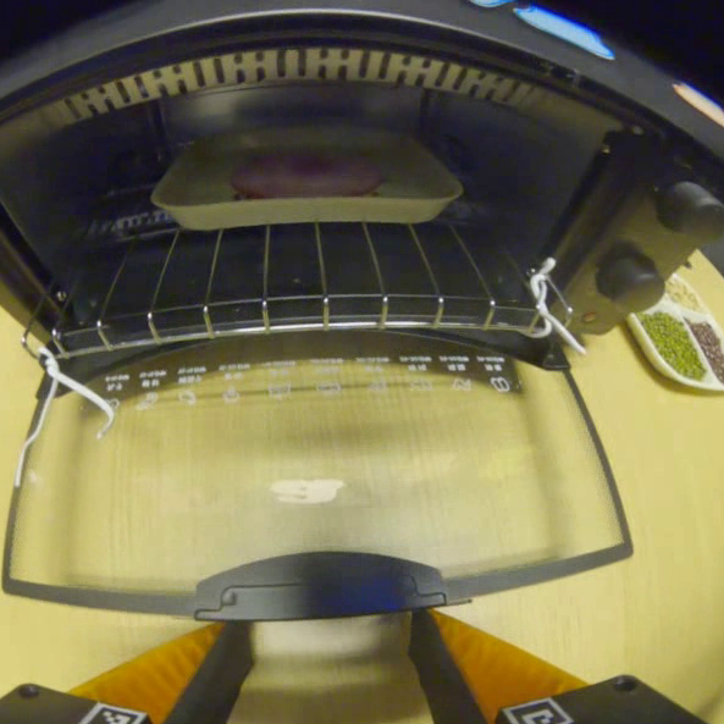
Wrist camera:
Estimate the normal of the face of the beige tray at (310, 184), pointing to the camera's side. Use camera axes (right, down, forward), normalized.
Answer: (0.09, -0.44, -0.90)
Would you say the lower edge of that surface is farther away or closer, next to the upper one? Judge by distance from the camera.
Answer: closer
